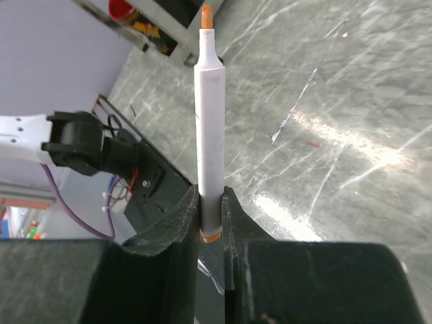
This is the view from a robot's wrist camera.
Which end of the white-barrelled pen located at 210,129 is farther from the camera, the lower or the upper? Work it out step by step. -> Ends: upper 207,5; lower 212,241
Axis, lower to upper (right, down, forward): x=-0.01, y=-0.90, z=-0.44
Result: The lower end.
